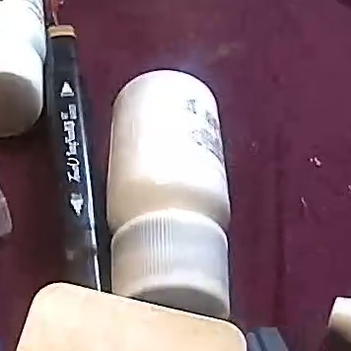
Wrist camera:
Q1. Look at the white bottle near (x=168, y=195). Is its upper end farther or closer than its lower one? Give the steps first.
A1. Ends: upper (x=163, y=70); lower (x=172, y=320)
Axis, lower to upper (right, down, forward): [-0.04, -0.79, 0.61]
Result: Farther.

